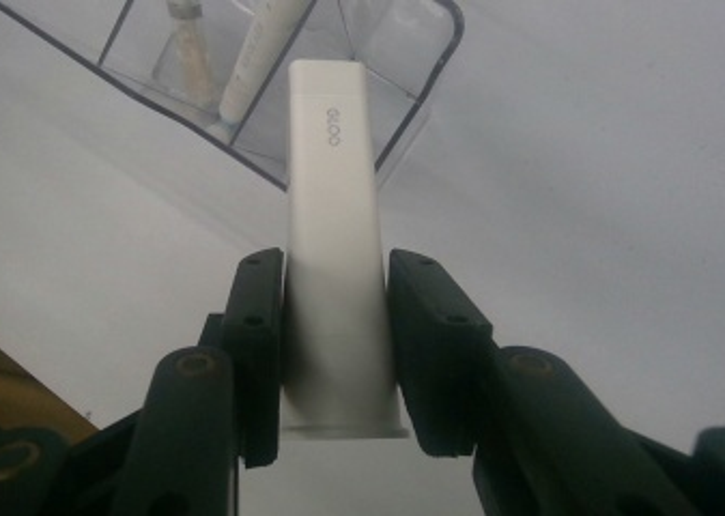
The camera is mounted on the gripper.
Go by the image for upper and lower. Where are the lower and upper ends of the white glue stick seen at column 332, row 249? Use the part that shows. column 337, row 437 and column 327, row 58
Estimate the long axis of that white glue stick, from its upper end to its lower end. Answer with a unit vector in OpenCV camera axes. [0.04, 0.96, -0.27]
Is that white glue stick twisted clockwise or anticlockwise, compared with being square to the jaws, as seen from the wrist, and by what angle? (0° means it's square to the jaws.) 0 deg
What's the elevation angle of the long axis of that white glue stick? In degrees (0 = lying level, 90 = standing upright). 22 deg
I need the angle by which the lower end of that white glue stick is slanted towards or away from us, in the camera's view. Towards by 19 deg
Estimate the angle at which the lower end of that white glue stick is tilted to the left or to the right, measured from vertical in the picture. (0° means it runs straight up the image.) Right by 2 deg
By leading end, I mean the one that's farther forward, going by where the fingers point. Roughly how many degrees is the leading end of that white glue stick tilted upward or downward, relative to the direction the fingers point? Up by 56 deg
